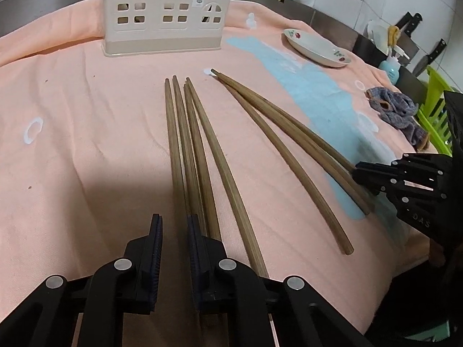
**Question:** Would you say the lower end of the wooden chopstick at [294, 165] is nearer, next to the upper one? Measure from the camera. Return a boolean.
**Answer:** true

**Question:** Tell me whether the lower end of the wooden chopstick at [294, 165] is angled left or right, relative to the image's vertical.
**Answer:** right

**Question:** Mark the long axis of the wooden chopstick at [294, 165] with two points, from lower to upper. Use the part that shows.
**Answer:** [350, 254] and [226, 84]

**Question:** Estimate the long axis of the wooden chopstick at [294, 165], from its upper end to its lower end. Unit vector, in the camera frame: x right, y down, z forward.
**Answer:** (0.47, 0.77, -0.44)

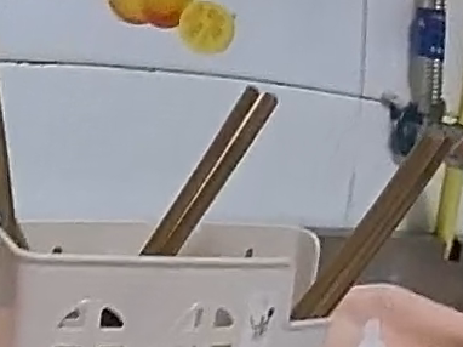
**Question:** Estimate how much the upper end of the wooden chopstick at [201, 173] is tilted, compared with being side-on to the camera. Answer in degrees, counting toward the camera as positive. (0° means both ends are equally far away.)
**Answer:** 4

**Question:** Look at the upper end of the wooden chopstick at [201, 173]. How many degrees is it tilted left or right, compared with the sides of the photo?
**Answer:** right by 33 degrees

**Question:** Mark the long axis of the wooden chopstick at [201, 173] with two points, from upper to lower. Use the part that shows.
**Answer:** [256, 88] and [145, 257]

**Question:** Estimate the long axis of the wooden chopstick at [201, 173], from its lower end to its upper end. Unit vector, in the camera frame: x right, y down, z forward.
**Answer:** (0.57, -0.82, -0.05)

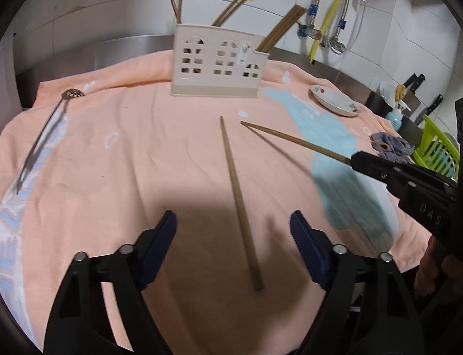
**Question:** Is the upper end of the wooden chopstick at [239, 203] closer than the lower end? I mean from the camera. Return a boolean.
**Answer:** false

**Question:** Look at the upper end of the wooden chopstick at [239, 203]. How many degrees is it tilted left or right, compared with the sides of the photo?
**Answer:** left by 12 degrees

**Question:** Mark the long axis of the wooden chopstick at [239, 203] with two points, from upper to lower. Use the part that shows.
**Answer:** [220, 116] and [259, 289]

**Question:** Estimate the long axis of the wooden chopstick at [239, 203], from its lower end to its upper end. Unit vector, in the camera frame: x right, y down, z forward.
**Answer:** (-0.16, -0.76, 0.64)

